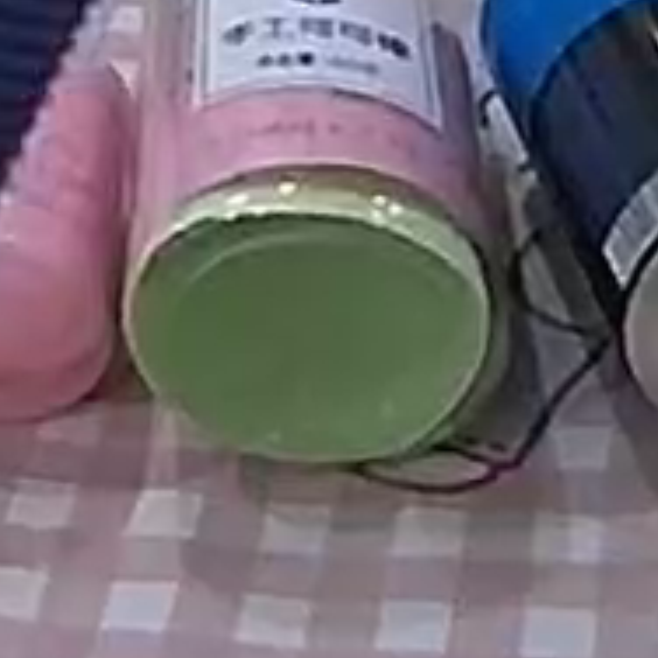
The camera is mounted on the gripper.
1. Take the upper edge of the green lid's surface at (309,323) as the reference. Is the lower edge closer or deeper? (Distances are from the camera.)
Deeper.
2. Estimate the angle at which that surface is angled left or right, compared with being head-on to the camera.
1° left.
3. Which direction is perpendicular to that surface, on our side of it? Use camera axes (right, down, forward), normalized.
[0.00, 0.63, -0.78]
